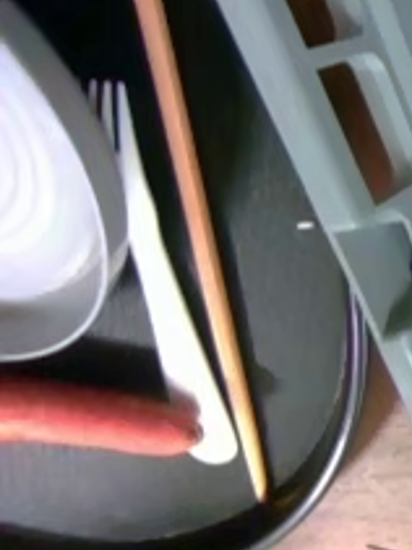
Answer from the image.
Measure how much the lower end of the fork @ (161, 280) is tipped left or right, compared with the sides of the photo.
17° right.

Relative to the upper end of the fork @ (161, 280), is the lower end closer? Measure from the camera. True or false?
False.

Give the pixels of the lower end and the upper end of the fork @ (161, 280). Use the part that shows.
(216, 464) and (101, 81)

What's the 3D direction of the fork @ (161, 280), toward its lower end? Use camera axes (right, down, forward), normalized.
[0.19, 0.91, 0.37]

